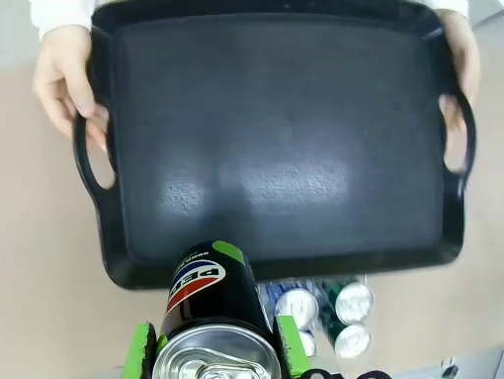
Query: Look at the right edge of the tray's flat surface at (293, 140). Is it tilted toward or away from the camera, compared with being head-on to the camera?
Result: Away
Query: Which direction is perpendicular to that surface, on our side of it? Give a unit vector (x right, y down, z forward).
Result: [0.08, 0.07, -0.99]
